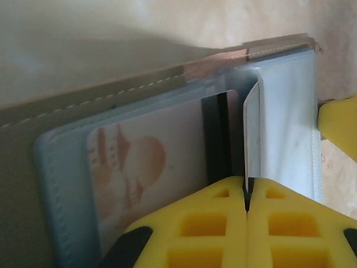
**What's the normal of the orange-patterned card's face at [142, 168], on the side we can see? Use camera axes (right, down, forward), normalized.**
[0.61, 0.20, -0.77]

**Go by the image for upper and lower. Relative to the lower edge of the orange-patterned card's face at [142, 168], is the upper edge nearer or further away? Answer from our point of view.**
Nearer.

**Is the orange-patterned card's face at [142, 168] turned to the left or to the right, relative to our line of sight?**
Right.

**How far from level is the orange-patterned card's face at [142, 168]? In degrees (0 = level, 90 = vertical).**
2°.

